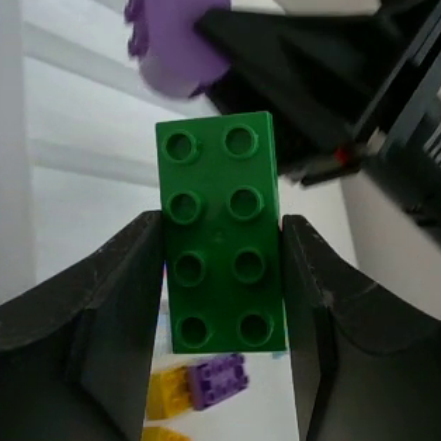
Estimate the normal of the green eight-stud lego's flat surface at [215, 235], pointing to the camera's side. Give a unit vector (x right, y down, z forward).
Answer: (-0.17, 0.04, -0.98)
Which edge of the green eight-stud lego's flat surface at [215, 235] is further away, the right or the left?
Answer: the left edge
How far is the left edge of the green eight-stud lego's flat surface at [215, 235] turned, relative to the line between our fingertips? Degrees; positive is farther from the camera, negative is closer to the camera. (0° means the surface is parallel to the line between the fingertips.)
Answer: 6
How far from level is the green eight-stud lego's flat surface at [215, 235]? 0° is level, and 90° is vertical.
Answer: 68 degrees
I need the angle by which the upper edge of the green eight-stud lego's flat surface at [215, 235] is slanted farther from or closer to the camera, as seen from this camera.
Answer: 4 degrees closer to the camera
